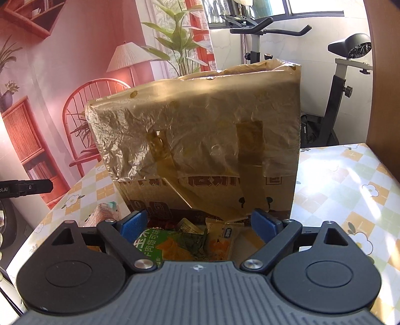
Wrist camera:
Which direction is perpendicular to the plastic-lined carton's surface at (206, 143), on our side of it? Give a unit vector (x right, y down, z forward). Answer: x=-0.24, y=0.54, z=-0.81
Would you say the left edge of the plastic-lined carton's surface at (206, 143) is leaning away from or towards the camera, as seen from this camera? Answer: away from the camera
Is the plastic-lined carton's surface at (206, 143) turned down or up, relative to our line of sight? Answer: down
